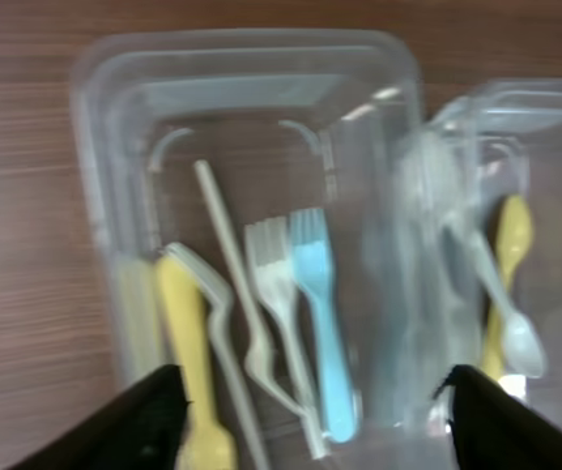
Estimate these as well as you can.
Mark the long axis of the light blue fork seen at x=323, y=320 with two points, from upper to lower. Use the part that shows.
x=305, y=210 and x=344, y=442
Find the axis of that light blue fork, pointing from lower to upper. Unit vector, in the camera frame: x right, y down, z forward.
[-0.17, -0.98, -0.11]
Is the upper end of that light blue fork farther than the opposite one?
No
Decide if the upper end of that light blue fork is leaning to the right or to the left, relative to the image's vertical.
Left
